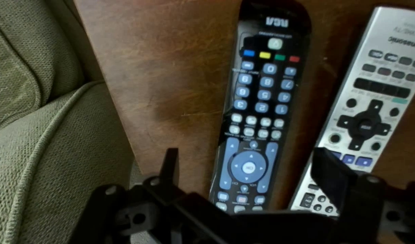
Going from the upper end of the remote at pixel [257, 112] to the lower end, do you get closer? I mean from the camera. No.
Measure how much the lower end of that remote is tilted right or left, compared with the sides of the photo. 12 degrees left.
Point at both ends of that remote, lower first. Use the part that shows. [235, 215] and [281, 0]
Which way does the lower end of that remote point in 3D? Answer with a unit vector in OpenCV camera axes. [-0.14, 0.95, 0.29]
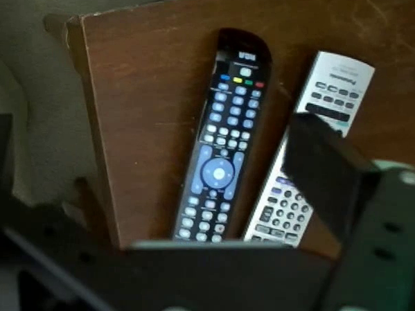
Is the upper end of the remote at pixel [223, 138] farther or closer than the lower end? Closer.
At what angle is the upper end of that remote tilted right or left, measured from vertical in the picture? 15 degrees right.
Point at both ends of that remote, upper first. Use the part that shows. [252, 32] and [194, 246]
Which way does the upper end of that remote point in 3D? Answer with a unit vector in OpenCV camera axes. [0.27, -0.94, -0.20]
